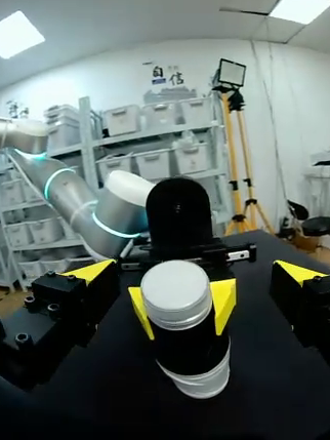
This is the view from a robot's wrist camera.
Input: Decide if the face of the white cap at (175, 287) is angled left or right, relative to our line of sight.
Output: Left
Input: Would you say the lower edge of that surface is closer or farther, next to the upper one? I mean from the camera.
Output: Closer
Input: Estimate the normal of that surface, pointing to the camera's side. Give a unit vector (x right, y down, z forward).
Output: x=-0.14, y=-0.84, z=-0.53
